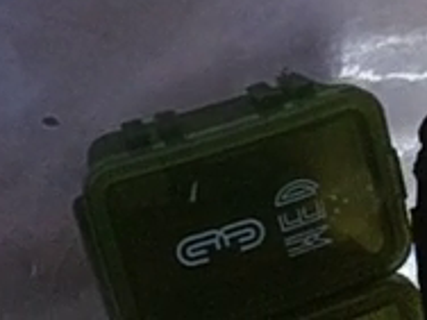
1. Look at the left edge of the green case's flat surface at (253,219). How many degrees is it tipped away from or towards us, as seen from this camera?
11° towards
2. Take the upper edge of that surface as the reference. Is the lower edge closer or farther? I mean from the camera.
farther
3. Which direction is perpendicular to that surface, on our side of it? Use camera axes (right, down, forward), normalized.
[0.13, 0.26, -0.96]
